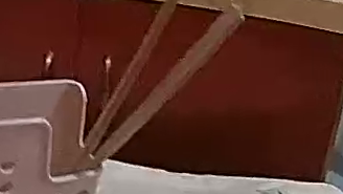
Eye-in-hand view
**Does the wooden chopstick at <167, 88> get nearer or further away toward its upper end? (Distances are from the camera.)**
nearer

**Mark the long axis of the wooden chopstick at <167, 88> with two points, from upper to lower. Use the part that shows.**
<240, 9> and <92, 166>

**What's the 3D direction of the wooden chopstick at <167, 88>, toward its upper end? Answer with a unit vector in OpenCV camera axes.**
x=0.69, y=-0.68, z=-0.26

